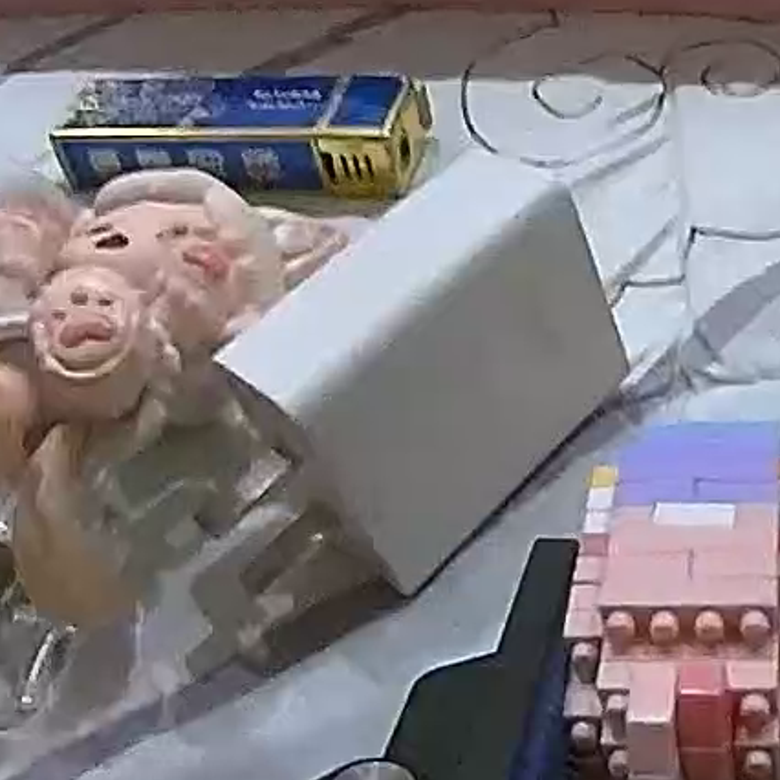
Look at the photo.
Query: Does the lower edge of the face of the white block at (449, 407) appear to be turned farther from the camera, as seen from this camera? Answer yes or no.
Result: yes
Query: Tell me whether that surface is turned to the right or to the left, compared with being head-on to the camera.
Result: to the right
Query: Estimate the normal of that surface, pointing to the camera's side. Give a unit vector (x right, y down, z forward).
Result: (0.56, 0.27, -0.78)
